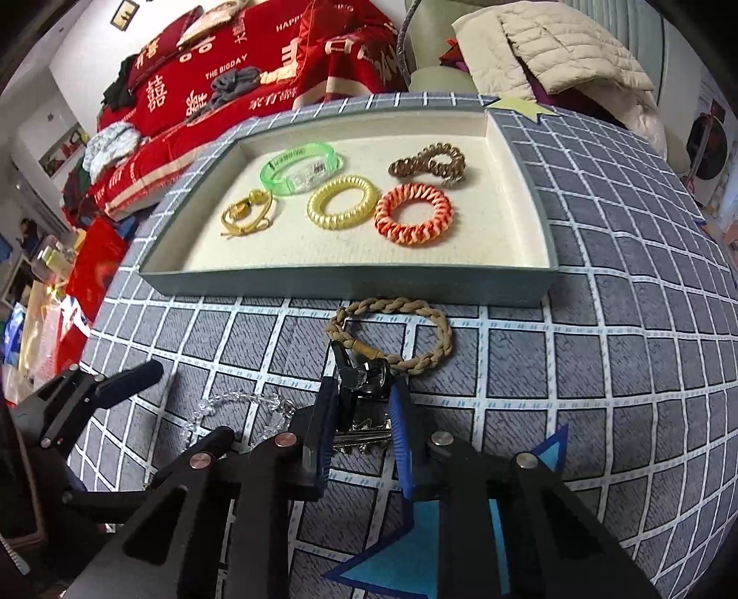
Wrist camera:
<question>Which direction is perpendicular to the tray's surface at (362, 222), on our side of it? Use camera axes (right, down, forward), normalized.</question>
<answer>(-0.16, -0.52, -0.84)</answer>
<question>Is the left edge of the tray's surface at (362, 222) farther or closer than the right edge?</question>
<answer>Farther.</answer>
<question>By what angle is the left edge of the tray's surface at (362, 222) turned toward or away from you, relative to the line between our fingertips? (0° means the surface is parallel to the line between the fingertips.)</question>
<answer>Away from me by 11 degrees.</answer>
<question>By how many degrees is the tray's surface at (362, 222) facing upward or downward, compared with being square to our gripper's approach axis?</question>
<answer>Upward by 44 degrees.</answer>
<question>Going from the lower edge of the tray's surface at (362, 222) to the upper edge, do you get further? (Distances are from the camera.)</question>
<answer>Yes.</answer>
